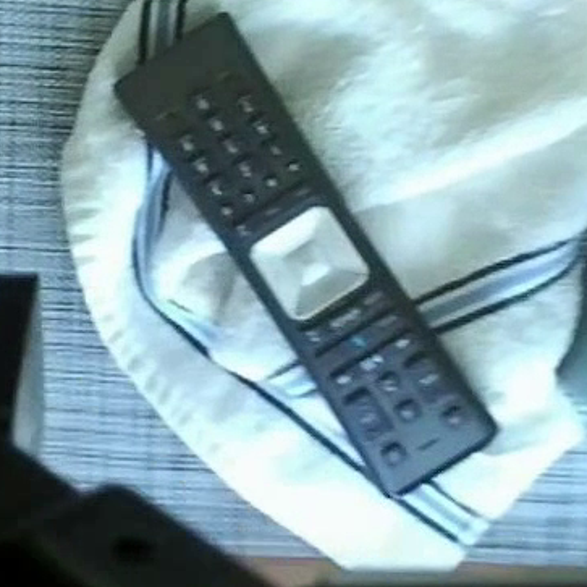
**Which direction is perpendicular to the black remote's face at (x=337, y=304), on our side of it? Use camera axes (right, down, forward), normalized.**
(0.09, 0.19, -0.98)

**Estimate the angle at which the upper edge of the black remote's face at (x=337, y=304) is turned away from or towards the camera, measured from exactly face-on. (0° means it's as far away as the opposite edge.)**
Towards the camera by 11 deg.

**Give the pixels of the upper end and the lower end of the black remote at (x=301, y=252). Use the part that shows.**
(x=167, y=47) and (x=443, y=470)

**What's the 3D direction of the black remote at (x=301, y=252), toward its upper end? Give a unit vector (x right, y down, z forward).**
(-0.53, -0.82, -0.20)

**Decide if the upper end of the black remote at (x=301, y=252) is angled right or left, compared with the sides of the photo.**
Left.

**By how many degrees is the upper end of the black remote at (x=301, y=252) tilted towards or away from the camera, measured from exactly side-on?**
Towards the camera by 11 deg.

